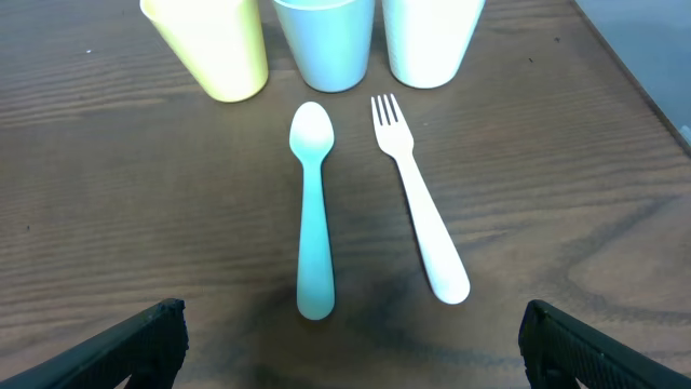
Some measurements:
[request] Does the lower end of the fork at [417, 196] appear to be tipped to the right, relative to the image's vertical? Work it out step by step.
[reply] Ends: lower [457, 303]; upper [378, 94]
Result: yes
